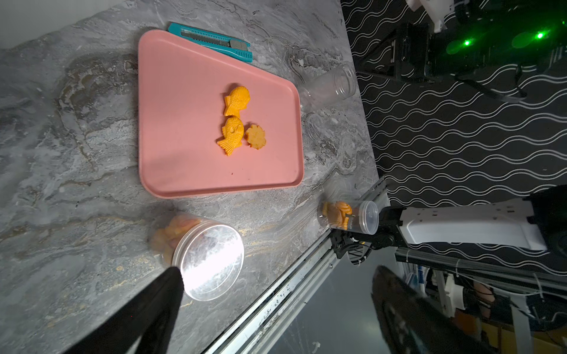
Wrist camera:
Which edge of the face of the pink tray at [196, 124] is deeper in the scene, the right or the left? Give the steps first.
Normal (right, down, forward): (0.68, -0.06, -0.73)
Result: right
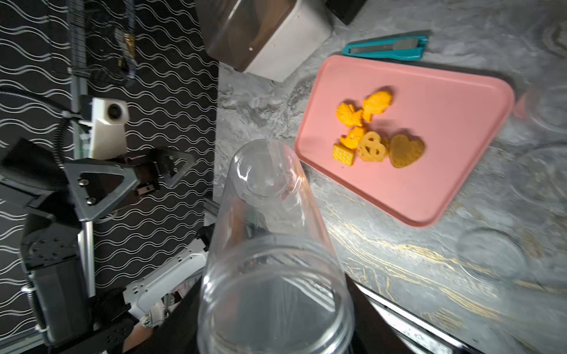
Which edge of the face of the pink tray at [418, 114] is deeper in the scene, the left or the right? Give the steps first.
Normal (right, down, forward): (-0.67, 0.05, -0.74)
Result: left
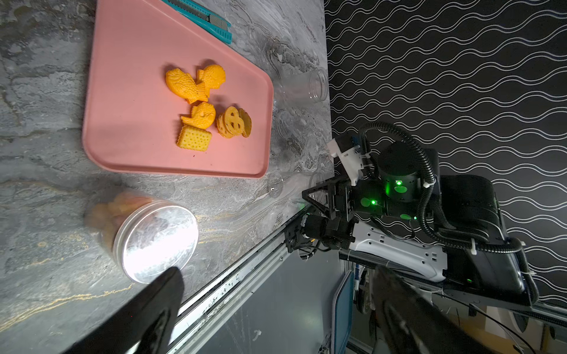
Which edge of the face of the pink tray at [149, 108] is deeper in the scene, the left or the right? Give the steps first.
Normal (right, down, forward): (0.80, 0.06, -0.59)
Result: right
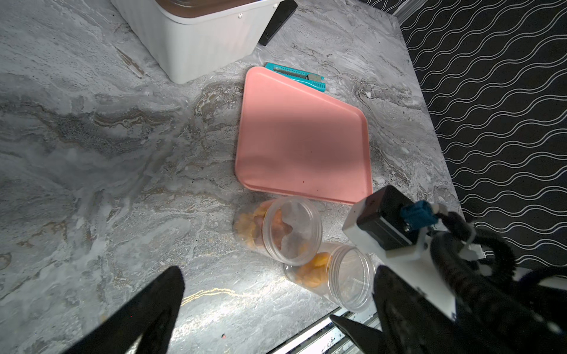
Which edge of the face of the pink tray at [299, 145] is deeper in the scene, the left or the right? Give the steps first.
Normal (right, down, forward): (0.48, -0.20, -0.85)
Result: right
